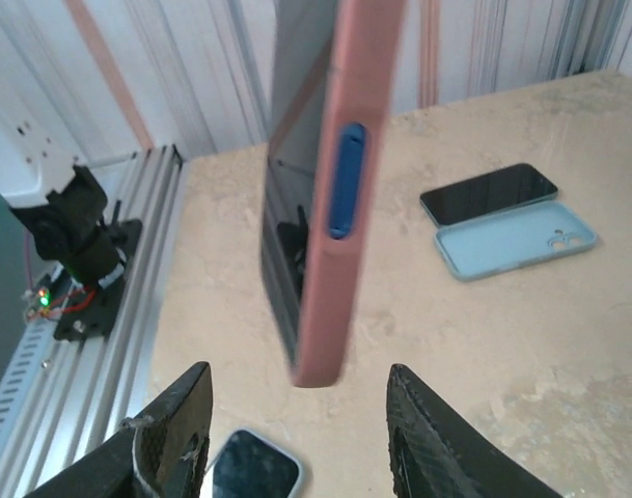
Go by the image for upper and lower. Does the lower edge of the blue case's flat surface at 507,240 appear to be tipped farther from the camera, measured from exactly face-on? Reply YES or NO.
NO
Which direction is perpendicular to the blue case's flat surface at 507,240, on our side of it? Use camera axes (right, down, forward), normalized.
(-0.16, -0.67, -0.72)
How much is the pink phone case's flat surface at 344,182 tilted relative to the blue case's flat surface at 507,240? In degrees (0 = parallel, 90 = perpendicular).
65 degrees
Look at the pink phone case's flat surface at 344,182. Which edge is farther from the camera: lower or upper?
the lower edge
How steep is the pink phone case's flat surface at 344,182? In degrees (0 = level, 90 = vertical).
67 degrees
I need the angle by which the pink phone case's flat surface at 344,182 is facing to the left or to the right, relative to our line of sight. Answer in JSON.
{"direction": "right", "degrees": 7}
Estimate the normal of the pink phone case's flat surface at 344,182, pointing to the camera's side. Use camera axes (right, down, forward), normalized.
(0.05, 0.36, -0.93)
